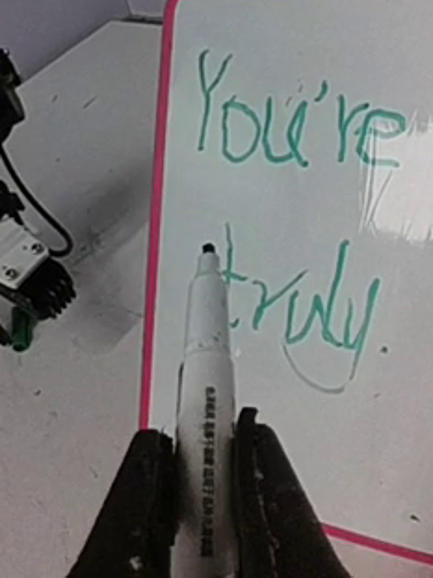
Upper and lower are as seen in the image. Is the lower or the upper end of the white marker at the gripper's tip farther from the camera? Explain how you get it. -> Ends: upper (208, 244); lower (205, 577)
Axis, lower to upper (right, down, forward): [-0.01, -0.60, 0.80]
Result: Upper.
